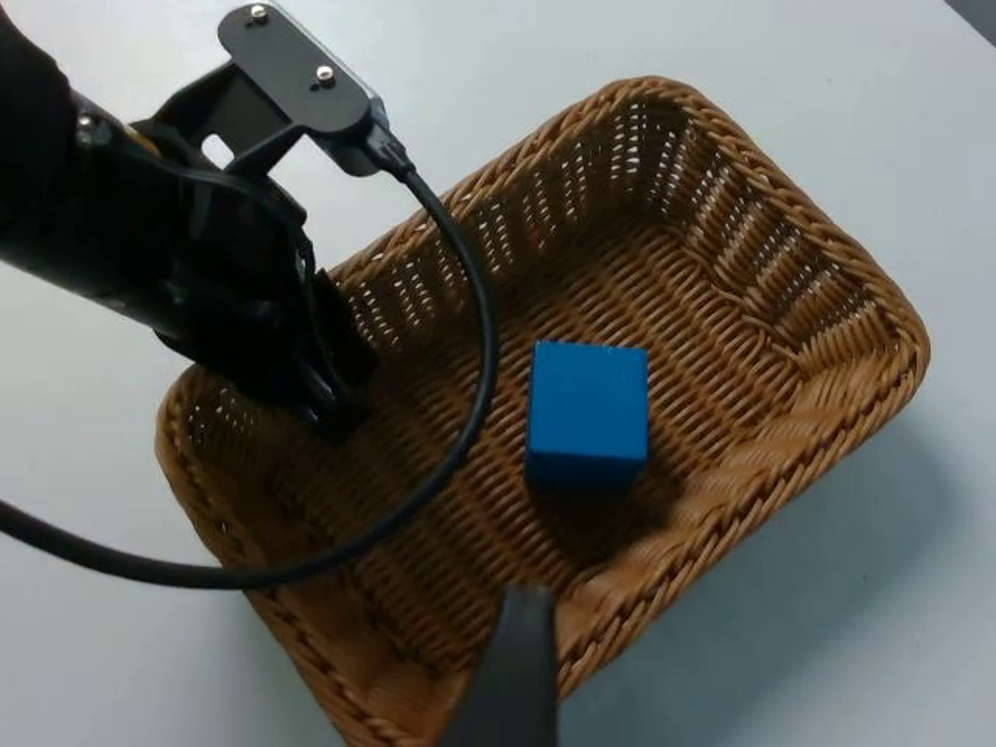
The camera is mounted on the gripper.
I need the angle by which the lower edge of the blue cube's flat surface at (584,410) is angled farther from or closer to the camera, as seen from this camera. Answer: 20 degrees closer to the camera.
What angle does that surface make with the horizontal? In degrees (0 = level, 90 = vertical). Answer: 1 degree.
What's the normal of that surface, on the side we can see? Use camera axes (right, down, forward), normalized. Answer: x=0.04, y=-0.38, z=-0.92
